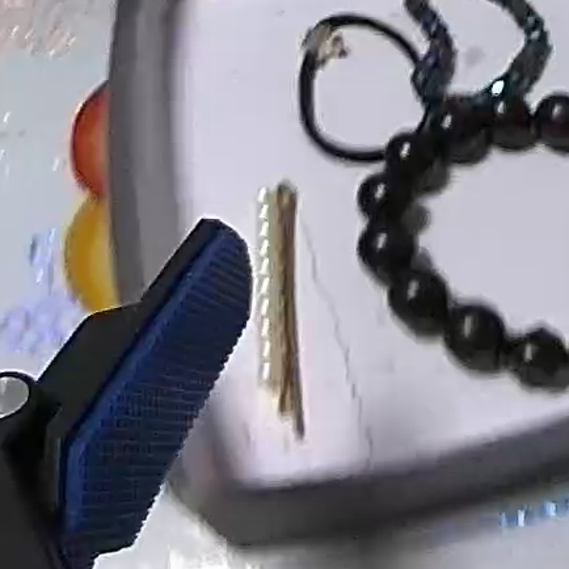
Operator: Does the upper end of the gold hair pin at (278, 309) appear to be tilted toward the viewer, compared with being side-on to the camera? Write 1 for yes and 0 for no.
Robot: 0
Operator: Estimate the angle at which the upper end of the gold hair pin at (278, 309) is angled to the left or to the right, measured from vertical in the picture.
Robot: 2 deg to the left
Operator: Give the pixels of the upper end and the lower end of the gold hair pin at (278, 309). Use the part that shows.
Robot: (276, 181) and (285, 435)
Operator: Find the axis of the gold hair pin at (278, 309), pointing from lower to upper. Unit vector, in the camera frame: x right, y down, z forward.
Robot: (-0.01, -0.86, 0.51)
